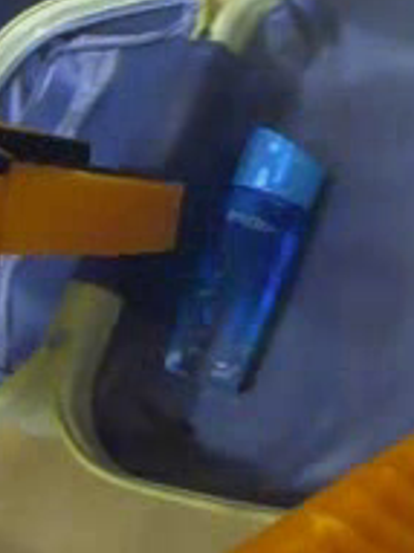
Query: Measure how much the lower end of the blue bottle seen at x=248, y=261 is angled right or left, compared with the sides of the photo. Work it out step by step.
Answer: Ends: lower x=202, y=383; upper x=298, y=139
Result: 21 degrees left.
